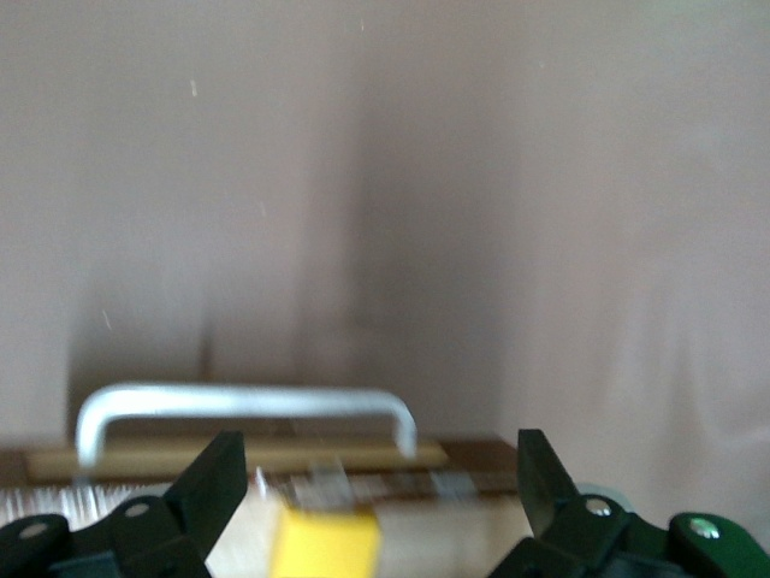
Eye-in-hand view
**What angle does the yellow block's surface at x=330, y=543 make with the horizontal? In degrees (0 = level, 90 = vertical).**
4°

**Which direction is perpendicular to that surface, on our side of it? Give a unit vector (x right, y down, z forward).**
(0.19, 0.00, -0.98)

